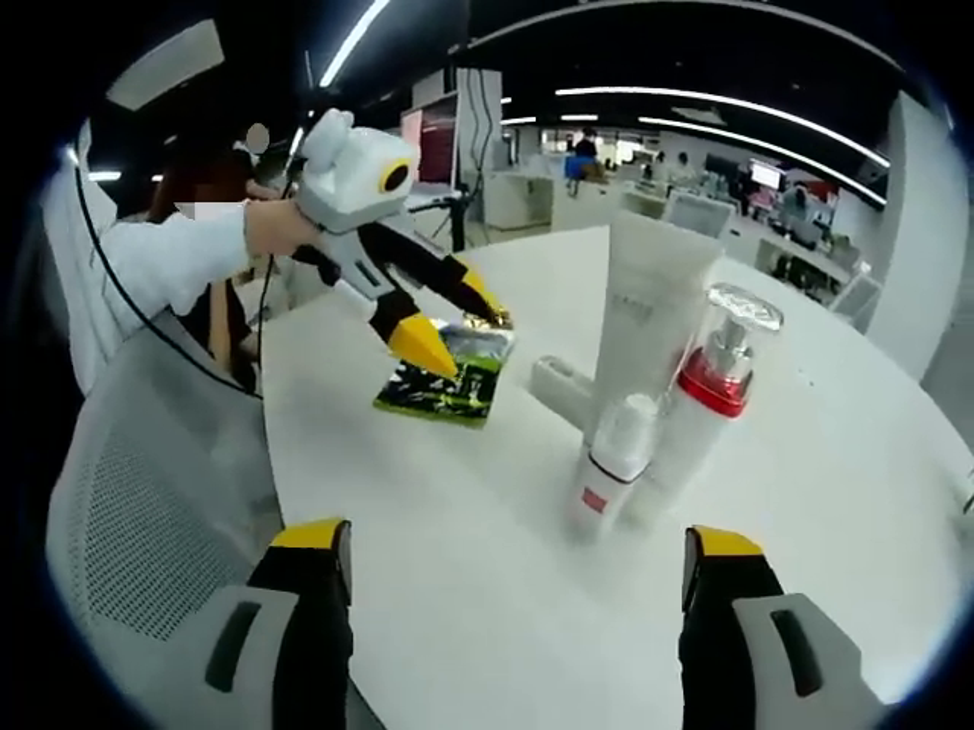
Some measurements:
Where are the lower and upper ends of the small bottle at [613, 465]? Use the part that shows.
[583, 536] and [639, 392]
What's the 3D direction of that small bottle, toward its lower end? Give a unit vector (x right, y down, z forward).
[0.00, 0.85, 0.52]
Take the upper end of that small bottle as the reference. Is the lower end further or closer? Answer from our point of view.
further
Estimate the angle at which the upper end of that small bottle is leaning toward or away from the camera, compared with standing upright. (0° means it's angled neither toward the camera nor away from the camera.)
away from the camera by 6 degrees
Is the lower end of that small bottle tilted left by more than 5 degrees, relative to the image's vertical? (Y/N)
Y
